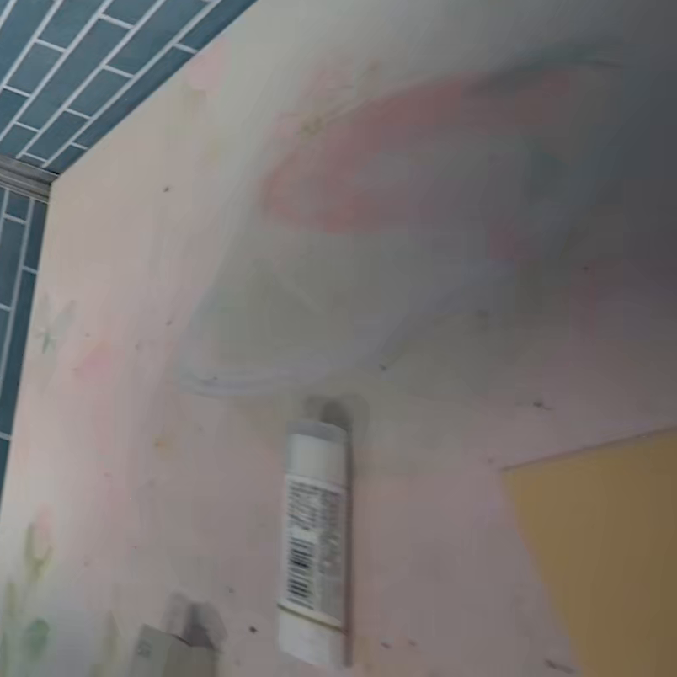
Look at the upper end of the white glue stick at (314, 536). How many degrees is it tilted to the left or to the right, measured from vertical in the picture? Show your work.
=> Ends: upper (315, 421); lower (314, 665)
Result: 0°
